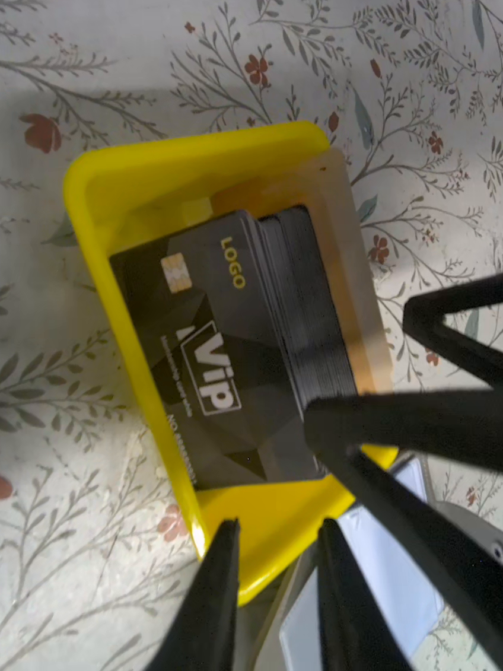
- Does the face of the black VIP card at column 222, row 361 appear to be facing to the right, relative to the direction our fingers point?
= no
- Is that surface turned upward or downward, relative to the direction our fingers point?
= upward
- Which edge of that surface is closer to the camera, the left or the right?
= the right edge
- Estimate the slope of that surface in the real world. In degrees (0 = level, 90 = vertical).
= 50°
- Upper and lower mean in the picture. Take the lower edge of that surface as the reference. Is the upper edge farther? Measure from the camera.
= no
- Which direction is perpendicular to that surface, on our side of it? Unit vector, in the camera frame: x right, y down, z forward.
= (-0.26, 0.32, -0.91)
